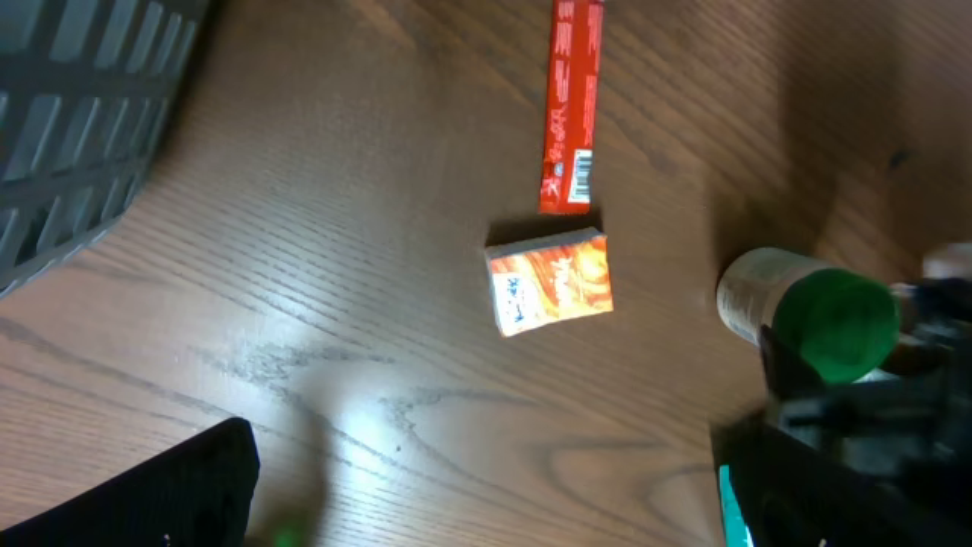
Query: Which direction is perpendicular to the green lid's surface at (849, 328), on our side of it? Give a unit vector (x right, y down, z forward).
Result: (0.11, 0.18, -0.98)
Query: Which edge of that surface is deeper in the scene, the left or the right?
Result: right
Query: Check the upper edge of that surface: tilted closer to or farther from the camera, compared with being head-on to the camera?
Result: closer
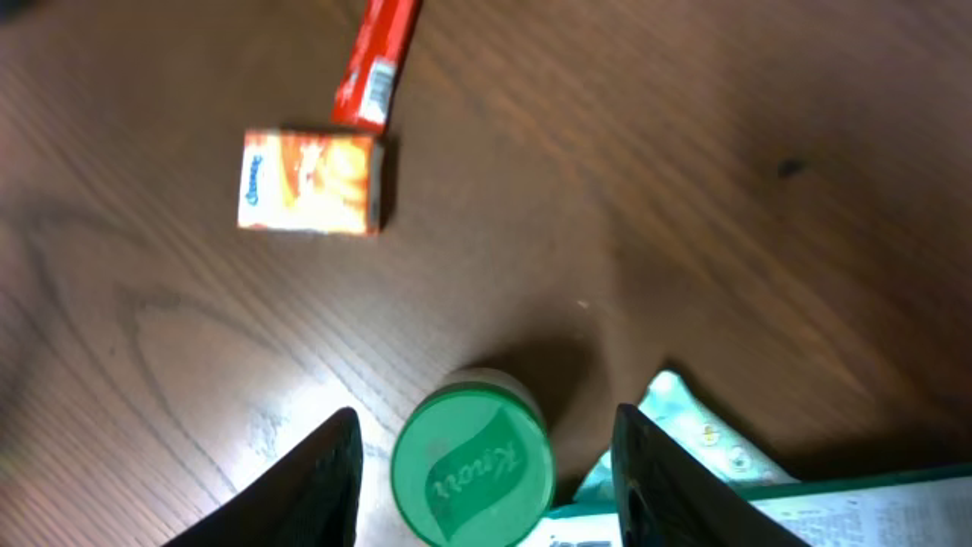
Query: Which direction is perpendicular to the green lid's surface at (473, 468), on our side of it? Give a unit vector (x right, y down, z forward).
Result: (-0.08, -0.08, -0.99)
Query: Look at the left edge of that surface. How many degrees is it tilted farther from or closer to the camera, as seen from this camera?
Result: 6 deg farther
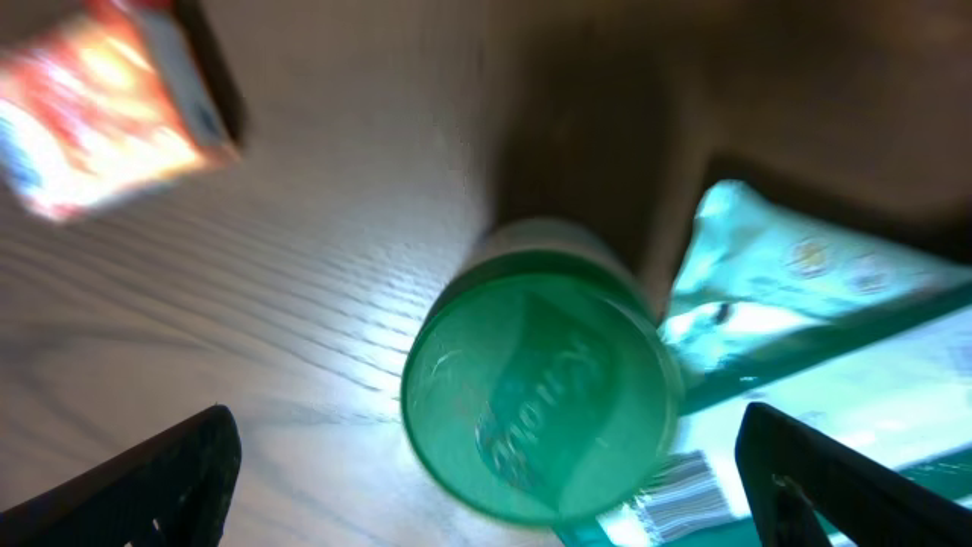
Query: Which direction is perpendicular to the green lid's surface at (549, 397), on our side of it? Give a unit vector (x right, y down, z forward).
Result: (-0.11, 0.16, -0.98)
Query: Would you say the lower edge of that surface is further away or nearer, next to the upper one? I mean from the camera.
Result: further away
